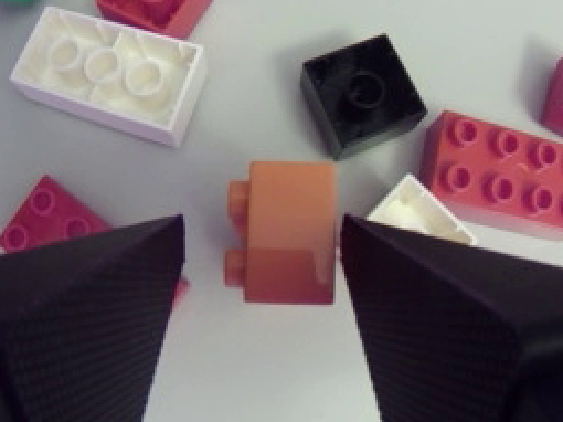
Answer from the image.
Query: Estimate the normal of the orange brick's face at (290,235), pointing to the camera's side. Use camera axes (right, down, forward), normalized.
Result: x=0.07, y=-0.10, z=-0.99
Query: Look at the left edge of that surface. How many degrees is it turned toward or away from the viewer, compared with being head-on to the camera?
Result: 5 deg toward
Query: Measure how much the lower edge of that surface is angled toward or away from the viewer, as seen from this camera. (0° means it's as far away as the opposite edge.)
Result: 3 deg toward
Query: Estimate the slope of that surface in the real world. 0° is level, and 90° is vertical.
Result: 4 deg
